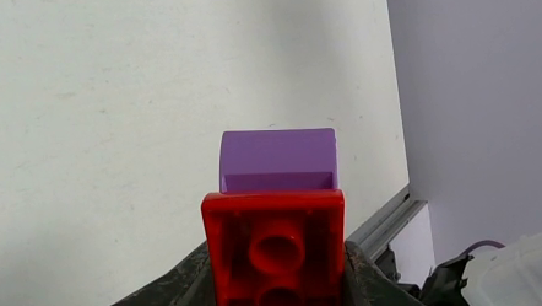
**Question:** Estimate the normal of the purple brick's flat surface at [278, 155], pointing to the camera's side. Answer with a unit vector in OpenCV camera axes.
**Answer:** [-0.07, -0.53, -0.84]

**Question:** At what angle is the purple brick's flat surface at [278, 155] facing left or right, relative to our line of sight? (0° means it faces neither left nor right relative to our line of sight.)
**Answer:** 3° left

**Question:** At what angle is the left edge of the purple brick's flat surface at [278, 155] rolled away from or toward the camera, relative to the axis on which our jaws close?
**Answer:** 0°

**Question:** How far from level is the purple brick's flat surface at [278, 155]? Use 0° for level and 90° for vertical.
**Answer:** 62°

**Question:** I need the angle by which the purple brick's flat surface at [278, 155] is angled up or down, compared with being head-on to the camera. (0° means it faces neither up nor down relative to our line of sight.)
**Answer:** 32° up

